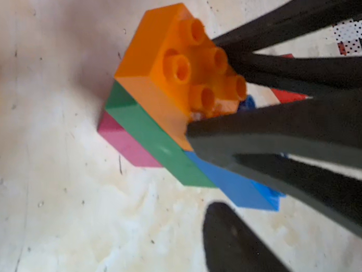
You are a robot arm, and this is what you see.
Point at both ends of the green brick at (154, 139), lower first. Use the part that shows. (208, 195) and (106, 90)
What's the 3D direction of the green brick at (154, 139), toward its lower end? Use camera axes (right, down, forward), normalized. (0.53, 0.53, 0.66)
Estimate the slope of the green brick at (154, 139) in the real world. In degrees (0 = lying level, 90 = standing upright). 3°
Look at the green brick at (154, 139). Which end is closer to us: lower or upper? The upper end
